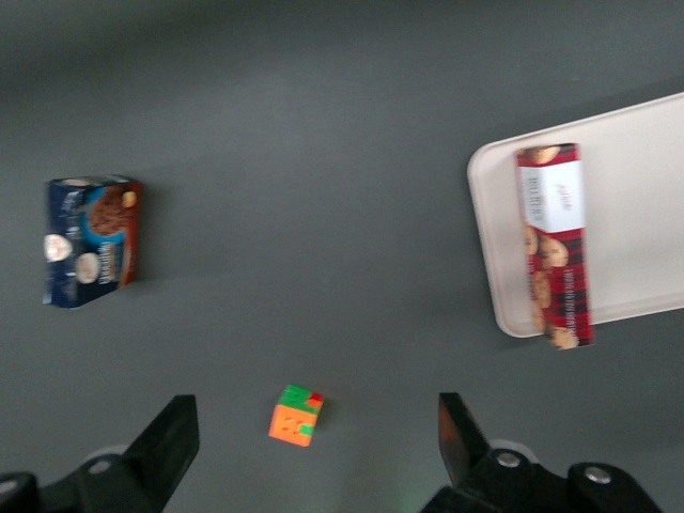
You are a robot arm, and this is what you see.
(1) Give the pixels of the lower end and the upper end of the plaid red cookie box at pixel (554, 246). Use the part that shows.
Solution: (562, 348) and (546, 144)
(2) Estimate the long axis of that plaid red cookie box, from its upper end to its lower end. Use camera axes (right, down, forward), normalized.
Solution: (0.22, 0.94, 0.26)
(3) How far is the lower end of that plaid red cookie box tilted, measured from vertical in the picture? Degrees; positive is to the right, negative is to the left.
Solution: 5
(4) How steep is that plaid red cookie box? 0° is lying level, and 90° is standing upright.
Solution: 3 deg
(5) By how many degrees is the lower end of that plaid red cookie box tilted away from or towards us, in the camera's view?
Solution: away by 19 deg
